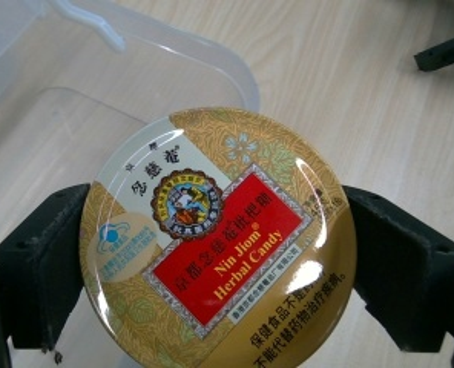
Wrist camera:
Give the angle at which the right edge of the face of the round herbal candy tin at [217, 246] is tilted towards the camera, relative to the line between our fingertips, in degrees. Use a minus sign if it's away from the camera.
-1
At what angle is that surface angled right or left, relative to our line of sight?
Right by 6°
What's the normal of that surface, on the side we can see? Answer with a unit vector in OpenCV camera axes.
x=0.14, y=-0.17, z=-0.98
